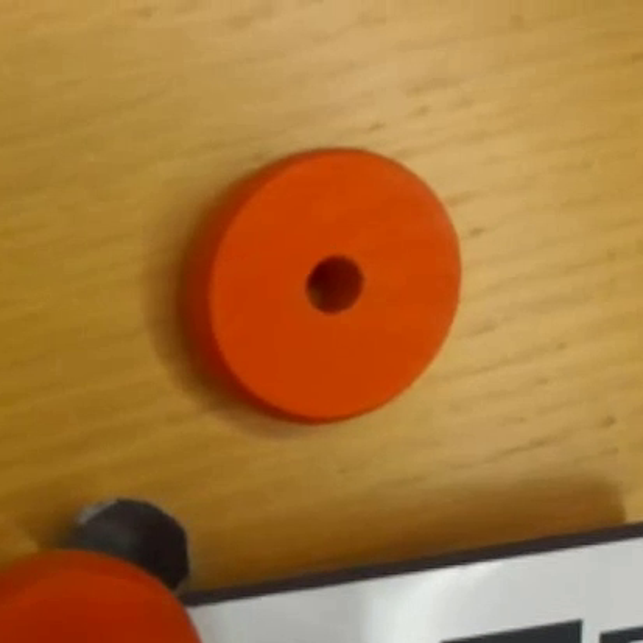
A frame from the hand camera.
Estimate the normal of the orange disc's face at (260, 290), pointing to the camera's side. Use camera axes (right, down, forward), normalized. x=0.40, y=0.01, z=-0.91
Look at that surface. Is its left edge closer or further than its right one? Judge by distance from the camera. Closer.
